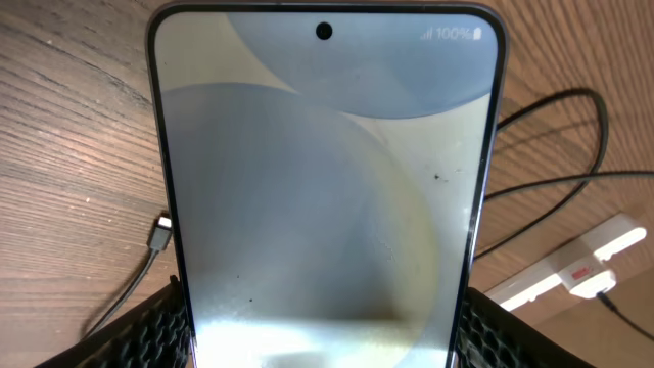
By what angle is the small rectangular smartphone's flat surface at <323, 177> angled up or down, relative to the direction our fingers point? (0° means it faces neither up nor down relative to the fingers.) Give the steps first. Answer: Normal (right, down, forward): [-0.02, 0.32, -0.95]
Fingers: [0.01, -0.44, 0.90]
Result: 8° up
